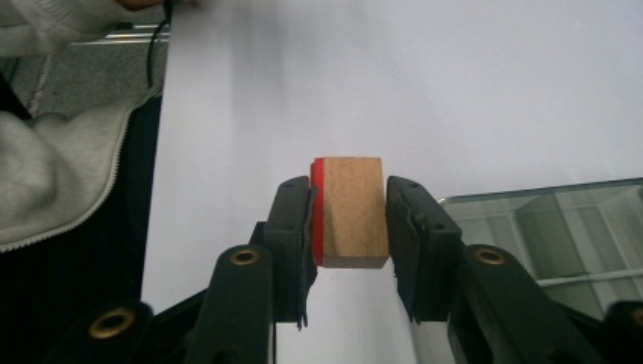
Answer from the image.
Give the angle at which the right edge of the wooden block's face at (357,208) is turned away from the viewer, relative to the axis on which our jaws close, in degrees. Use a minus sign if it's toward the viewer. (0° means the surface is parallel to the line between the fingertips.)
4
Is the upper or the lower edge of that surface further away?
upper
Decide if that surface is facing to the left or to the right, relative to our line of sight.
right
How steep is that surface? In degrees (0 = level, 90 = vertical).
5°
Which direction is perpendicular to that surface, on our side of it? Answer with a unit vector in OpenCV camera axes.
(0.08, -0.46, -0.88)
